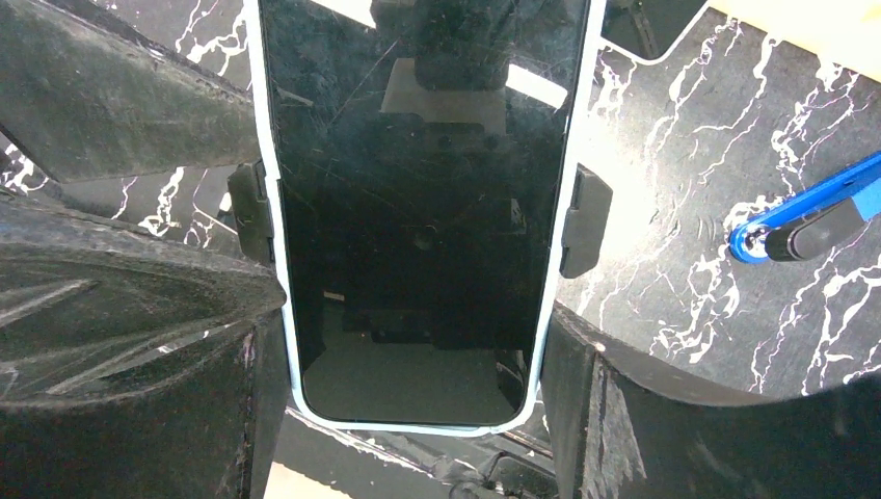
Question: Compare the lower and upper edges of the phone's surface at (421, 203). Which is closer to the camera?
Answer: upper

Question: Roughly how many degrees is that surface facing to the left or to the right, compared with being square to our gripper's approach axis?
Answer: 1° left

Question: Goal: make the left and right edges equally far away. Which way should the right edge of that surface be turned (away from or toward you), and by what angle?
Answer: turn it 2° away from me

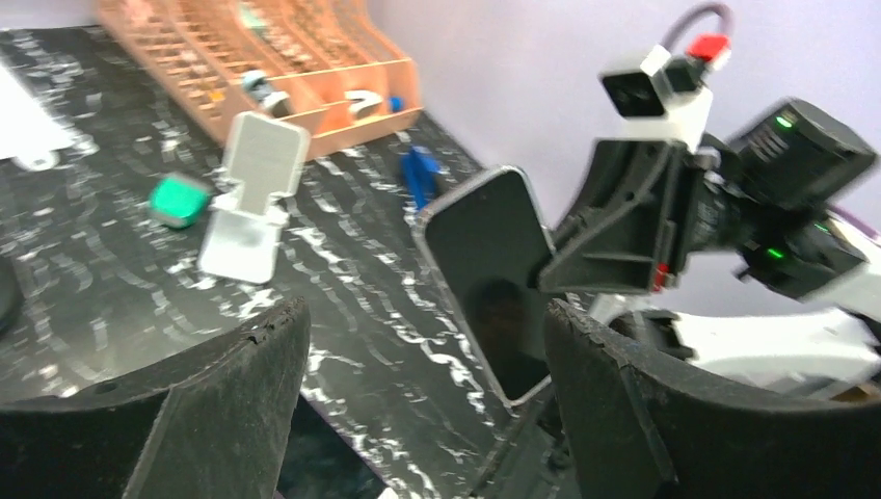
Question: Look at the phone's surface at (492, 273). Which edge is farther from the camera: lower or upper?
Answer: lower

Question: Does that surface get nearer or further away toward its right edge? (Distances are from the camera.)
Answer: further away

